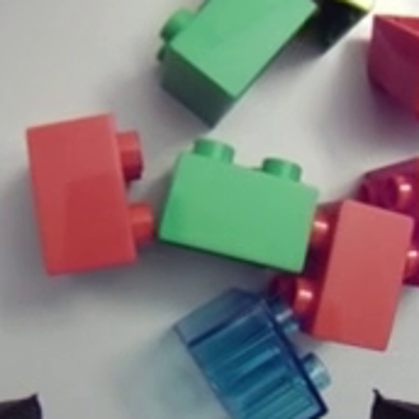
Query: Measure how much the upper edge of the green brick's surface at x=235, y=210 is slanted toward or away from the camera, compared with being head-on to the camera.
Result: 3° away.
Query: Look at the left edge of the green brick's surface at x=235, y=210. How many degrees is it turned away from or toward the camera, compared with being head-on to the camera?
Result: 10° toward.
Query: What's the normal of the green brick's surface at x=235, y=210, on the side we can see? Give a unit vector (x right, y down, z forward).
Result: x=0.13, y=-0.05, z=-0.99
